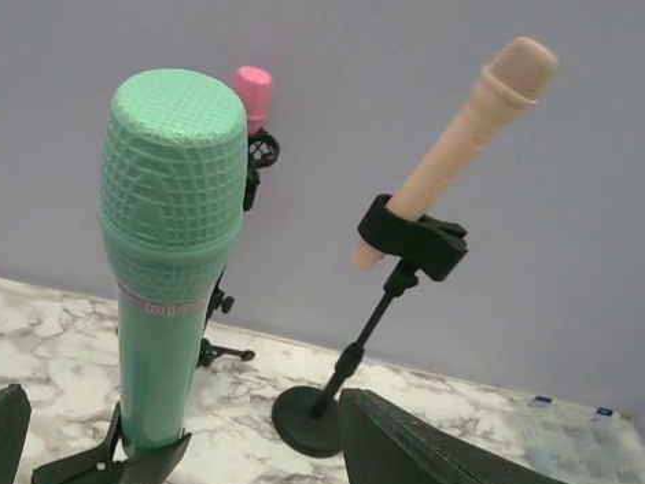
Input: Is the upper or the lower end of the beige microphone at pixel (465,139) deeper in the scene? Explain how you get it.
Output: Ends: upper (545,47); lower (397,215)
Axis, lower to upper (right, down, forward): [0.52, -0.67, -0.53]
Result: the lower end
